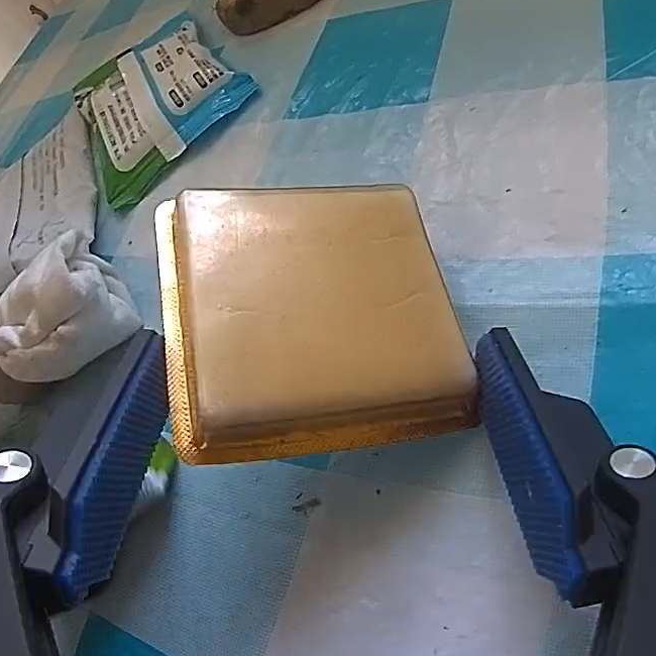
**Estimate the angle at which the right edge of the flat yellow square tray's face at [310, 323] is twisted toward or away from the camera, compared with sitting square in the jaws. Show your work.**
Normal (right, down, forward): [0.11, -0.48, -0.87]
Line between the fingertips: [1.00, 0.00, 0.00]
Result: 6 degrees away from the camera.

